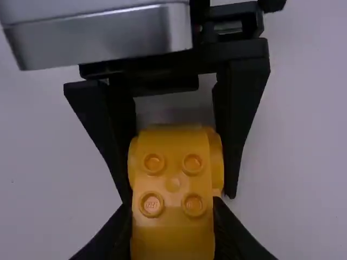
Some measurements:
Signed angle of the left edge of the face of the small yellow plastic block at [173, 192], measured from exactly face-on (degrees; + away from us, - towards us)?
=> 3
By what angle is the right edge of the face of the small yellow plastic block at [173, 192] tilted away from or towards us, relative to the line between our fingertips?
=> 2 deg towards
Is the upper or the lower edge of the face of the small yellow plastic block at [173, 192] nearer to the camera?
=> lower
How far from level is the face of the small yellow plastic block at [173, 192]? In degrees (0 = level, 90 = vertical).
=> 4 deg
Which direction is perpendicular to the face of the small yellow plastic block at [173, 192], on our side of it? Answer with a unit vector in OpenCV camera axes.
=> [-0.04, -0.41, -0.91]
